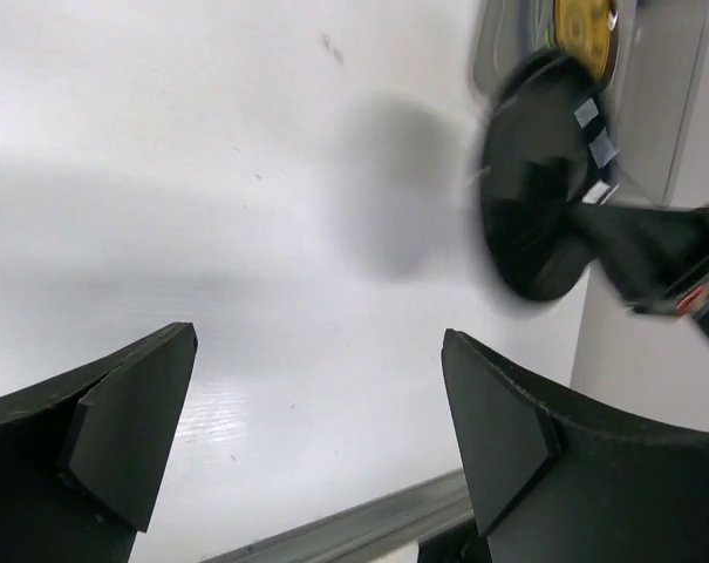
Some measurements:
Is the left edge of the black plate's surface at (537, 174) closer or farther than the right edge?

closer

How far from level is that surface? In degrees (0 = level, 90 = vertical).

13°

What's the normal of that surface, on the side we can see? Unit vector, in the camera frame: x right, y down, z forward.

x=0.49, y=0.18, z=-0.85

